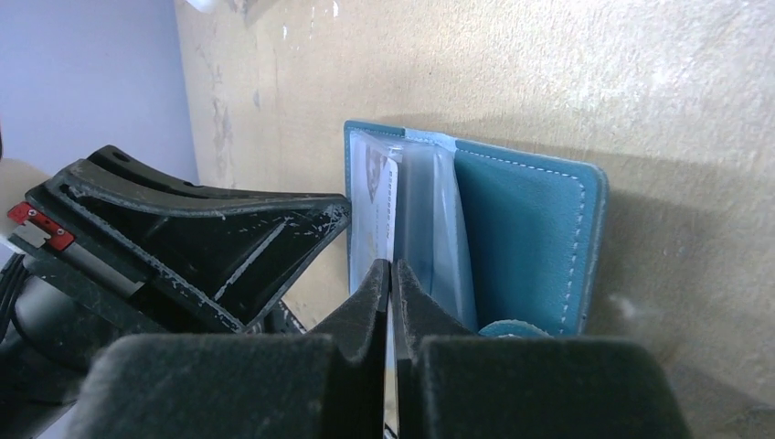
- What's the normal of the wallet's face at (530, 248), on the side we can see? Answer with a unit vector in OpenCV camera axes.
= x=-0.88, y=0.14, z=-0.46
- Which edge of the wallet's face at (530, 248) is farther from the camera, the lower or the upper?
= Lower.
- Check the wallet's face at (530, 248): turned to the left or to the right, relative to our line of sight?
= Left.
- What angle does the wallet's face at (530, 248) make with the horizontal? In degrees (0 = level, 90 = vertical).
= 6°.
